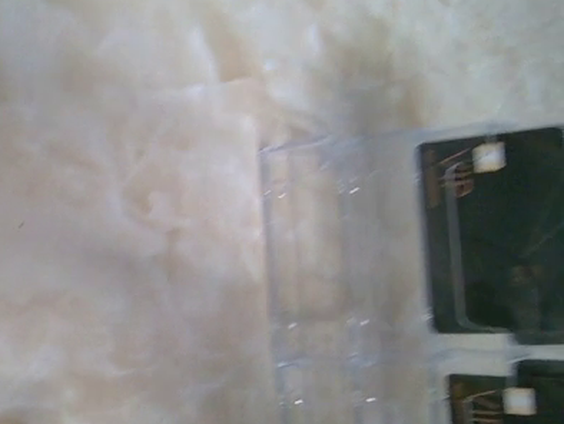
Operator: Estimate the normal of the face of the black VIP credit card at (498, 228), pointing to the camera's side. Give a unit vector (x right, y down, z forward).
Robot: (-0.13, -0.03, -0.99)
